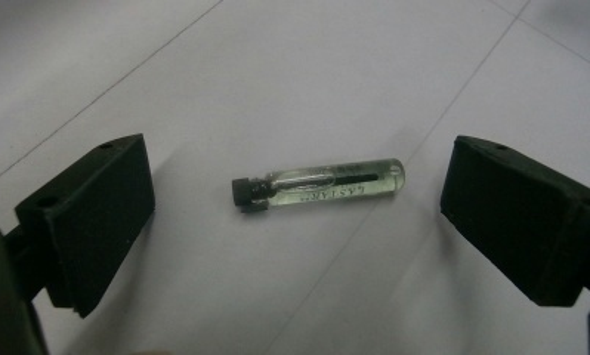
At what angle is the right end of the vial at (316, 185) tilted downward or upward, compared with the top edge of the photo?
8° up
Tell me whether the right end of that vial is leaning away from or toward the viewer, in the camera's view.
away
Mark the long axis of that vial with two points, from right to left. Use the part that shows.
(404, 172) and (233, 197)
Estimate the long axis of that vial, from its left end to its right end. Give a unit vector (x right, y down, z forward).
[0.98, -0.14, 0.17]
